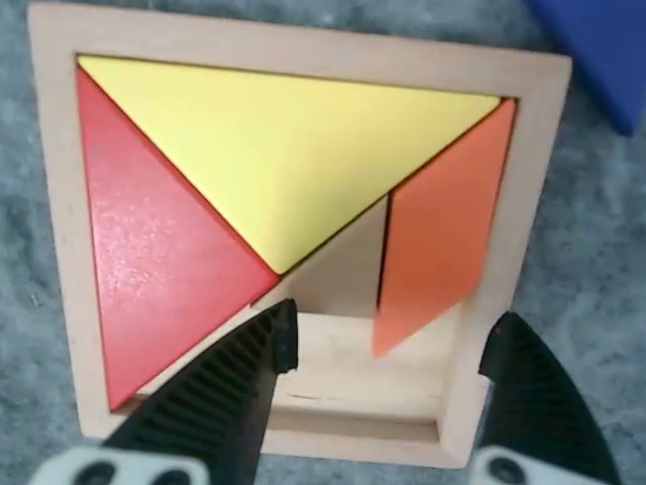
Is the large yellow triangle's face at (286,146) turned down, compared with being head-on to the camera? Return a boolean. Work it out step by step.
Normal (right, down, forward): [-0.02, 0.36, -0.93]
Result: true
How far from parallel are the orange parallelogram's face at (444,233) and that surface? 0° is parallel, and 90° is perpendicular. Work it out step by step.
Normal (right, down, forward): [-0.02, 0.36, -0.93]
Other normal: [-0.02, 0.36, -0.93]
Result: 0 degrees
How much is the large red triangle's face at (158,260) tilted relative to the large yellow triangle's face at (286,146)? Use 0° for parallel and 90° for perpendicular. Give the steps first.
Normal (right, down, forward): [-0.03, 0.35, -0.93]
Other normal: [-0.02, 0.36, -0.93]
Result: 0 degrees
